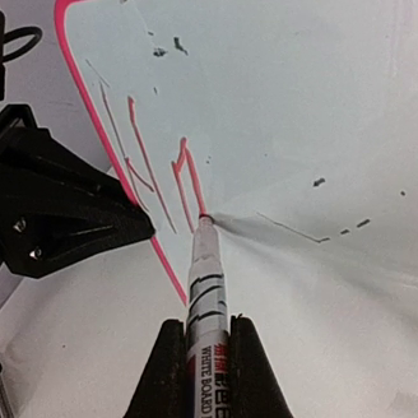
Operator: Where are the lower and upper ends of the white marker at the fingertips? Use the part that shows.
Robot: [209, 417] and [205, 214]
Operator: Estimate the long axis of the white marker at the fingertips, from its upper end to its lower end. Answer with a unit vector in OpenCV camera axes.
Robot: x=0.02, y=0.40, z=-0.92
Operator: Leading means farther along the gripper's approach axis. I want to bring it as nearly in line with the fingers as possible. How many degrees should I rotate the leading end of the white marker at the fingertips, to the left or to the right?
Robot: turn it 1° to the right
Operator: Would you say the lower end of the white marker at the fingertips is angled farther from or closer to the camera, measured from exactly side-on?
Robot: closer to the camera
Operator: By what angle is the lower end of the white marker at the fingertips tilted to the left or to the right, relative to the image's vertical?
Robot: 1° to the right
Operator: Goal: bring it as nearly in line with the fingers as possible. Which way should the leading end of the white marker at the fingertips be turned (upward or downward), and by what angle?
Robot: turn it 15° upward
